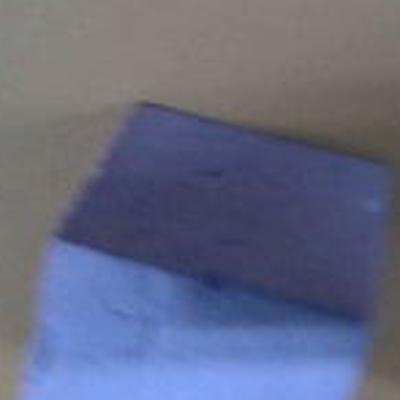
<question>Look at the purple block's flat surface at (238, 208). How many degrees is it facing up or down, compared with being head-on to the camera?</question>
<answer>up by 57 degrees</answer>
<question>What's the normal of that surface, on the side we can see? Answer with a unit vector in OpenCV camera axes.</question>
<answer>(0.18, -0.83, -0.53)</answer>
